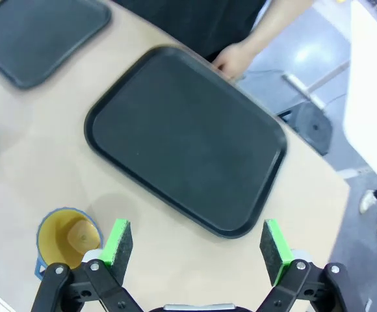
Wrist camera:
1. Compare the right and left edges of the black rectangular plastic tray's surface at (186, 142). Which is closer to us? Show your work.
Normal (right, down, forward): x=0.28, y=-0.23, z=-0.93
Result: The left edge
